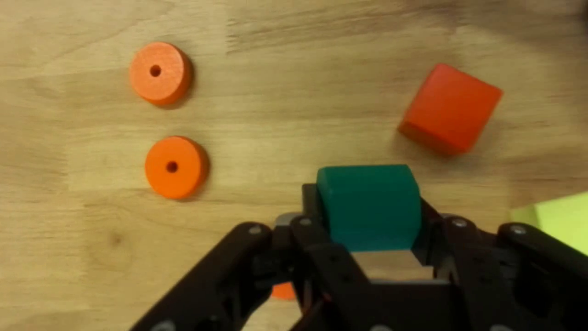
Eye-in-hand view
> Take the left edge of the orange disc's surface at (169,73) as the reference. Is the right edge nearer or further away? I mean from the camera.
nearer
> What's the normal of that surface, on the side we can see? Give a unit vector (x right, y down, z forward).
x=-0.15, y=-0.05, z=-0.99
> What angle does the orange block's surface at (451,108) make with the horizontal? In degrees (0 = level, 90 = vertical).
1°
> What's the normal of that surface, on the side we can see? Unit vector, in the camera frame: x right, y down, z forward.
x=-0.18, y=-0.01, z=-0.98
